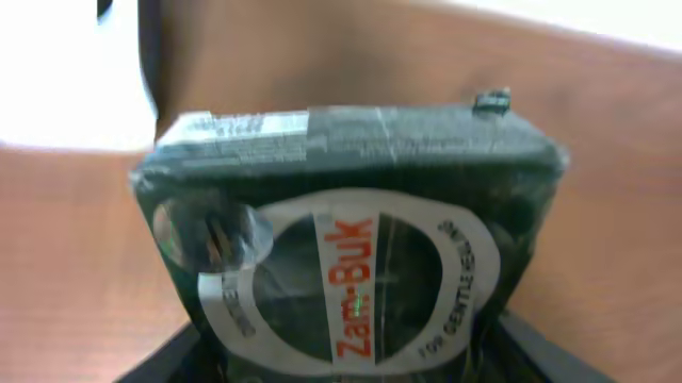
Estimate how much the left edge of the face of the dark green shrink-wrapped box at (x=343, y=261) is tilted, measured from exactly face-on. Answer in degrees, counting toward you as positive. 2
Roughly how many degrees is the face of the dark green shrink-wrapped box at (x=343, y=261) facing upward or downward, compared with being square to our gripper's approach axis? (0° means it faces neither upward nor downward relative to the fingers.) 3 deg downward
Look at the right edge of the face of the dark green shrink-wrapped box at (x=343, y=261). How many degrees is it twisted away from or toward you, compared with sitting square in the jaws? 1 deg away from me
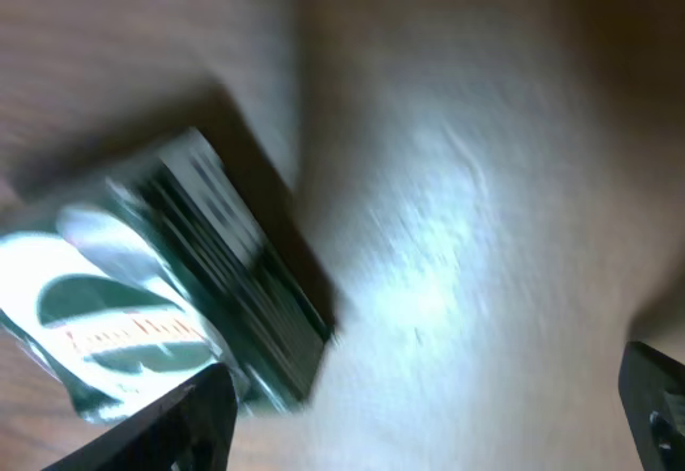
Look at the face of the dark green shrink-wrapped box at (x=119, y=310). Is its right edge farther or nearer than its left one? Nearer
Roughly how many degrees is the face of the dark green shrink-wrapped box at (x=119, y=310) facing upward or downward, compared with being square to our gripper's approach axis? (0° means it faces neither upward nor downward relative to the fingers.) 8 deg downward
